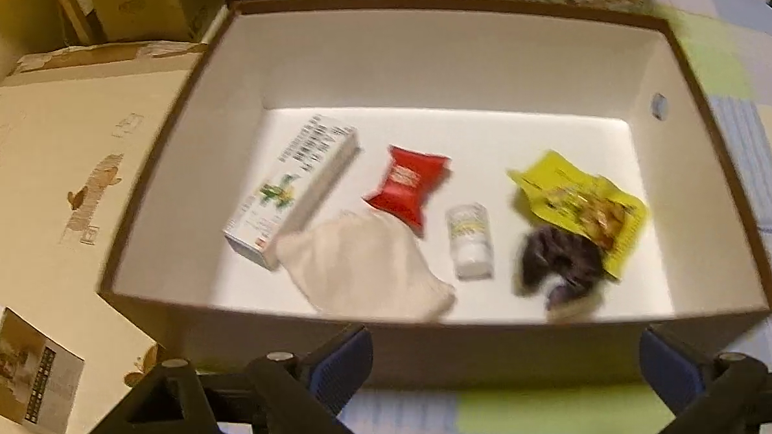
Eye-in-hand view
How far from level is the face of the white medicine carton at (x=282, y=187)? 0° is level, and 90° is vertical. 2 degrees
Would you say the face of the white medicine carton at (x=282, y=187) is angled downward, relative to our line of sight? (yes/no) No
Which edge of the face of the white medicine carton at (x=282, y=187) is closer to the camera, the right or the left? Right
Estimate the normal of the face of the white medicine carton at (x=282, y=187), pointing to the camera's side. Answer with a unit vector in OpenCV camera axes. (-0.07, -0.55, -0.83)
